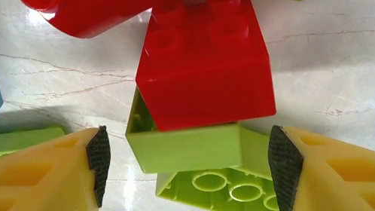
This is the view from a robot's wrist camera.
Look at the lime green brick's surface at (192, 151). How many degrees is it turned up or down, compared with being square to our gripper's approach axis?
6 deg down

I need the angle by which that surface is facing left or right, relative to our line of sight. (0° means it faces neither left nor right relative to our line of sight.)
0 deg

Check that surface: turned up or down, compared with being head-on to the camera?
down

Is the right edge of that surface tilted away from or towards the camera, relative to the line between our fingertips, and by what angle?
1 deg towards the camera

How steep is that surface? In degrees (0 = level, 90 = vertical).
2 deg

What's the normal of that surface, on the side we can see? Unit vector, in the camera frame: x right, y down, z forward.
x=-0.01, y=0.73, z=-0.69

